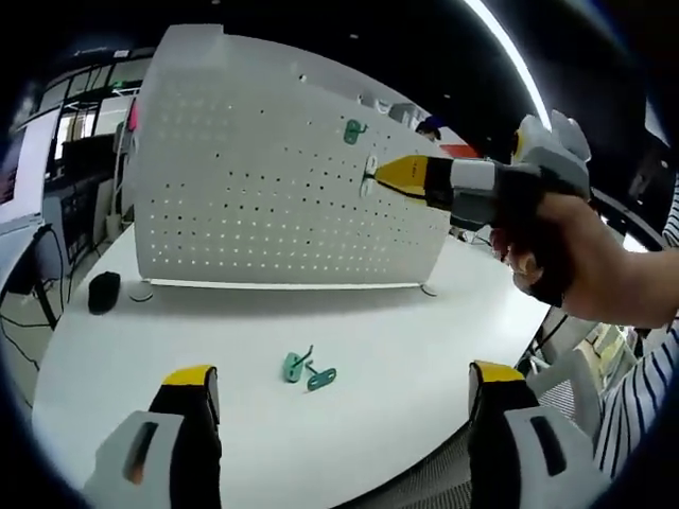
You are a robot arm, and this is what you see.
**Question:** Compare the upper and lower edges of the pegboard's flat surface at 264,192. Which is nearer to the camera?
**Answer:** Upper.

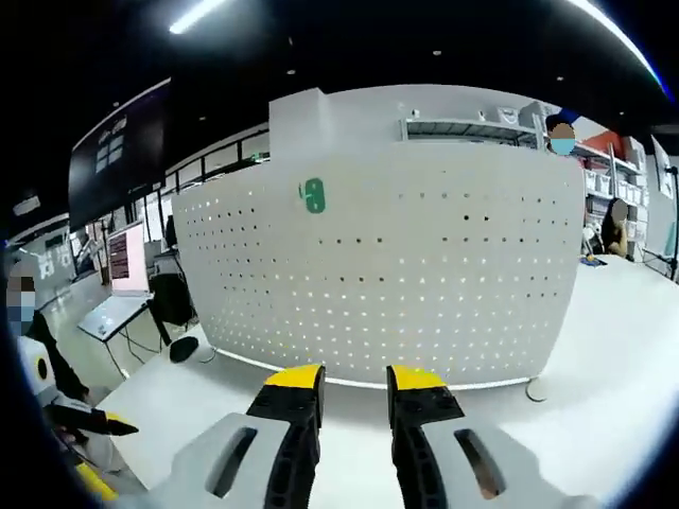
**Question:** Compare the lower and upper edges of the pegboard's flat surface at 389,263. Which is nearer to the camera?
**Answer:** Upper.

